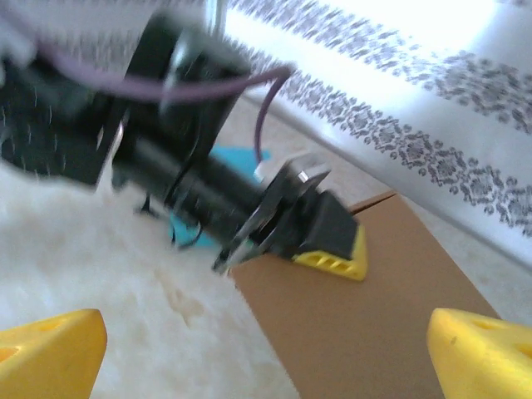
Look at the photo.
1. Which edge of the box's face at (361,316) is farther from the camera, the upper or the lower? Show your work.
Normal (right, down, forward): x=0.33, y=-0.58, z=-0.75
Result: the upper edge
